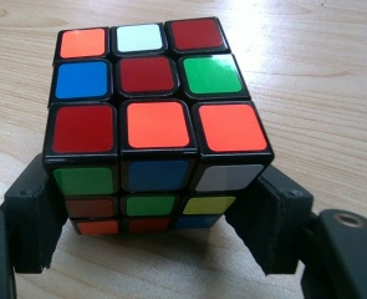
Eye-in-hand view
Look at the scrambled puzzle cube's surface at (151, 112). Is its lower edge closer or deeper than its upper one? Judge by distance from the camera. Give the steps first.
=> Normal (right, down, forward): [0.17, -0.52, -0.84]
Result: closer
